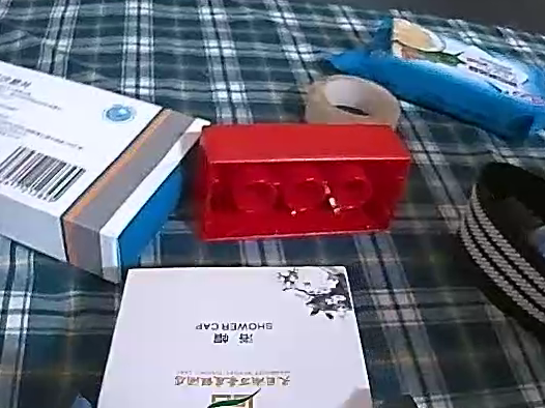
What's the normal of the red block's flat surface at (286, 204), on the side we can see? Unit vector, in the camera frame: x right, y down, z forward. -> (0.25, 0.61, -0.75)
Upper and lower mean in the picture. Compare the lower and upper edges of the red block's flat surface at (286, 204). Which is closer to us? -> upper
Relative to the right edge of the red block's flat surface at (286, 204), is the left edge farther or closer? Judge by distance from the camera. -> closer
